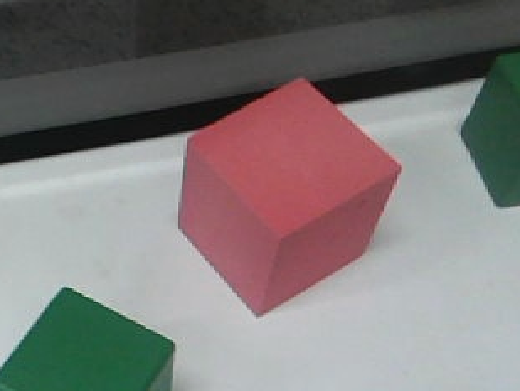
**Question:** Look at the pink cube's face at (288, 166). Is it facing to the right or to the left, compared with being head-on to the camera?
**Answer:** right

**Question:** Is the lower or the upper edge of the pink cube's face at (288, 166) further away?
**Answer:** upper

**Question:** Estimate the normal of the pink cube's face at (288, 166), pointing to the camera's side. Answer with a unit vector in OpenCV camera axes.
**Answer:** x=0.11, y=-0.63, z=-0.77

